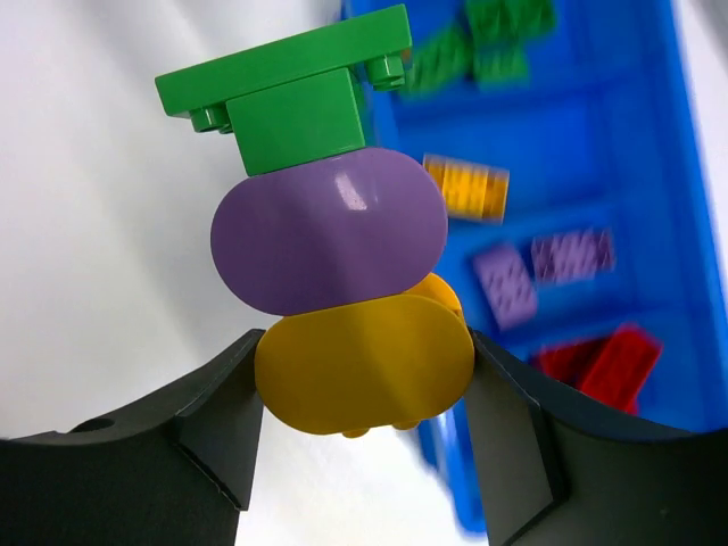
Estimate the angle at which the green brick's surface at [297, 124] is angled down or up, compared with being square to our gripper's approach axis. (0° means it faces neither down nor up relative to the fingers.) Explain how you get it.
Normal (right, down, forward): (-0.11, 0.23, -0.97)
Fingers: (0.00, -0.75, 0.67)
Result: 35° up
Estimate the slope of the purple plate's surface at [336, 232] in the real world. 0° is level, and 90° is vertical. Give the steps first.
Normal (right, down, forward): (-0.09, 0.23, -0.97)
Up: (0.13, 0.00, -0.99)
Result: 19°
